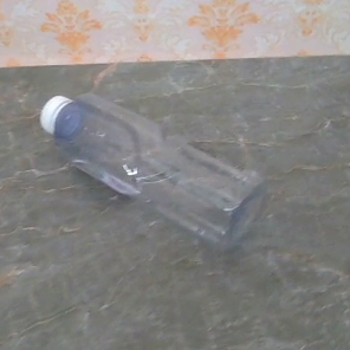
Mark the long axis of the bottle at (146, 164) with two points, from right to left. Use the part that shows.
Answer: (251, 225) and (44, 105)
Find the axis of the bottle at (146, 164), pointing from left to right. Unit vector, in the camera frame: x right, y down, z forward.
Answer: [0.80, 0.47, -0.37]
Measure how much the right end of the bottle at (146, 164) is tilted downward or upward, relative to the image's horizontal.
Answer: 30 degrees down.
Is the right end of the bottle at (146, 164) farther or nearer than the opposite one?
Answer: Nearer.
